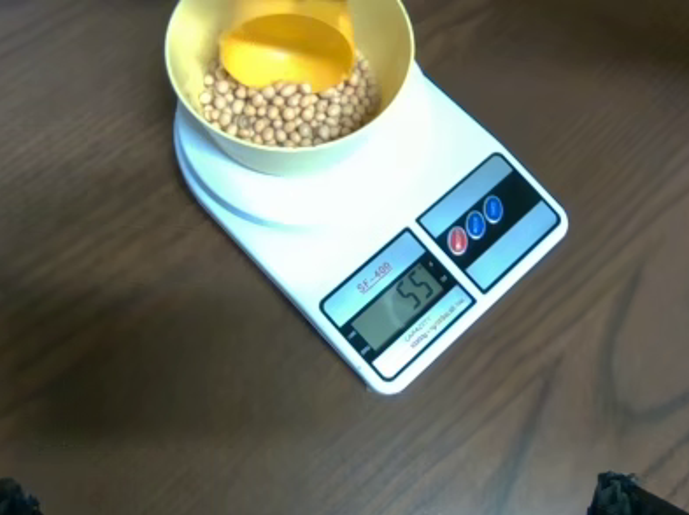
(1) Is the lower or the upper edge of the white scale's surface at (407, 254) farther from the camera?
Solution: the upper edge
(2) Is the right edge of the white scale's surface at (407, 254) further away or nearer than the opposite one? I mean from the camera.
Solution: further away
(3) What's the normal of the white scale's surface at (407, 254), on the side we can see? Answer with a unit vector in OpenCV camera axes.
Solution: (0.14, -0.32, -0.94)
